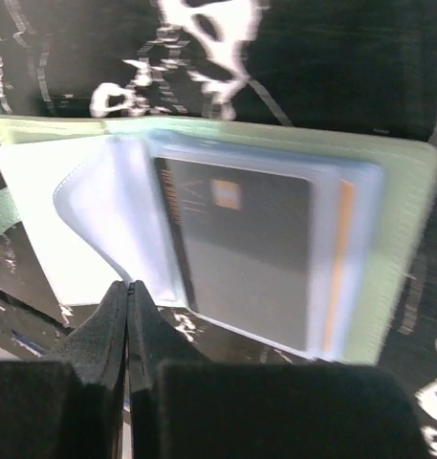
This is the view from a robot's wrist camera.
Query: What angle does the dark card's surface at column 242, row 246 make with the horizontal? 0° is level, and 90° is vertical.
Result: 3°
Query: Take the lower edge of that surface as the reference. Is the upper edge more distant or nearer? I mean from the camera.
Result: Nearer
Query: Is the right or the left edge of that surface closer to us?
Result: Right
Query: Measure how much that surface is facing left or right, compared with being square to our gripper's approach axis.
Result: 33° left
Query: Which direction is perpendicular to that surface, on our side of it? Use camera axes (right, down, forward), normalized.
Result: x=-0.40, y=0.60, z=-0.70
